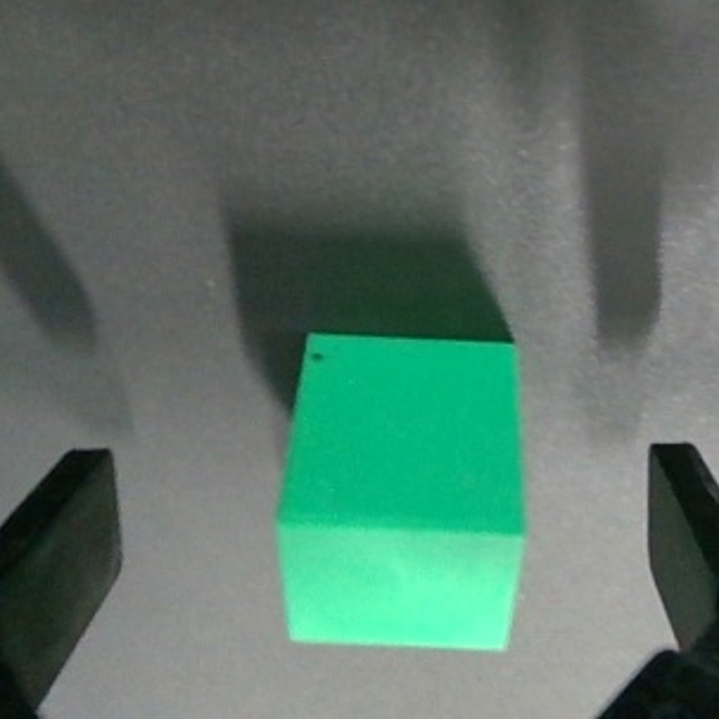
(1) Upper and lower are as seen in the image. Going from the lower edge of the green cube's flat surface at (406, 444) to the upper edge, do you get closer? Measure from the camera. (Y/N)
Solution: N
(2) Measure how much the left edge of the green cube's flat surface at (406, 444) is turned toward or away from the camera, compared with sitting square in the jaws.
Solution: Toward the camera by 3 degrees
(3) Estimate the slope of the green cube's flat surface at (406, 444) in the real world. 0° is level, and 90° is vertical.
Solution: 86 degrees
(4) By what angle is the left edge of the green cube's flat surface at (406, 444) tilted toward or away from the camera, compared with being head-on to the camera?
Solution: 0 degrees
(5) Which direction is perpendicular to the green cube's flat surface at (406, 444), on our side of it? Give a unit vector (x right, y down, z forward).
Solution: (-0.03, -0.59, -0.81)
